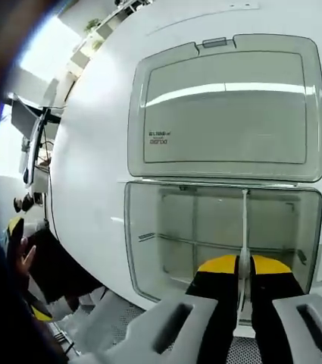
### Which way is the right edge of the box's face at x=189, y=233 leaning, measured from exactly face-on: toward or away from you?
toward

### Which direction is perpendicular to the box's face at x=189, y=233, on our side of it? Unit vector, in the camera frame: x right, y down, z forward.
[-0.58, -0.09, -0.81]

